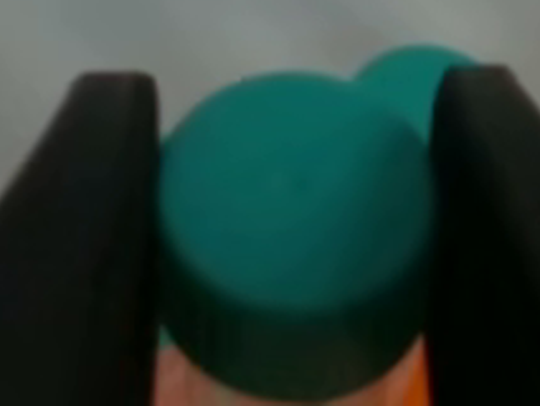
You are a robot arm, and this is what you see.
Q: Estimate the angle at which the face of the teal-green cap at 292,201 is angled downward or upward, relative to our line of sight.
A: 40 deg upward
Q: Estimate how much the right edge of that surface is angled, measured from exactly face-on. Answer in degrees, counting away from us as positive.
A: 4
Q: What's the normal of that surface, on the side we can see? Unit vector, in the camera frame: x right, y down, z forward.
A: (0.05, -0.63, -0.77)
